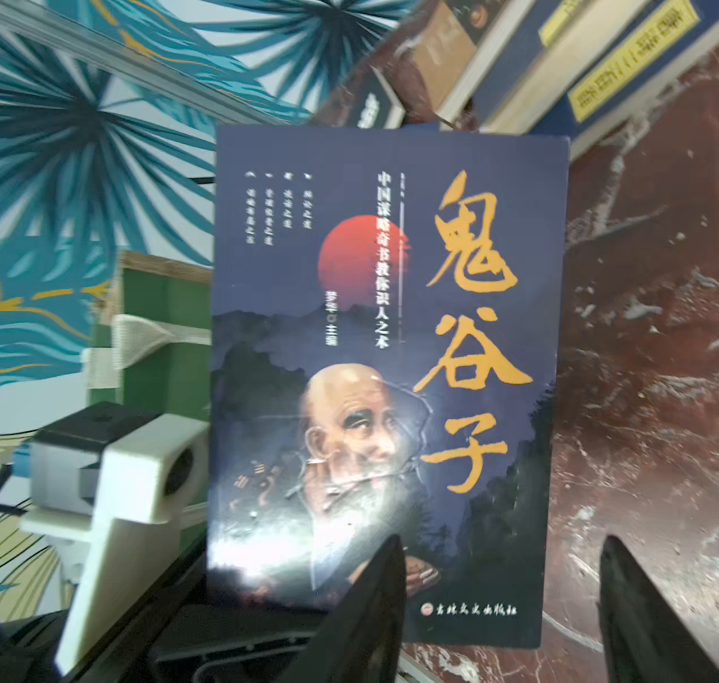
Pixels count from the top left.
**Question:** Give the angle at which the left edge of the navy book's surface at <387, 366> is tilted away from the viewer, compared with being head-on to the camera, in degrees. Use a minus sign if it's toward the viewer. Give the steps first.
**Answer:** Normal (right, down, forward): (-0.32, 0.07, -0.94)
Result: 15

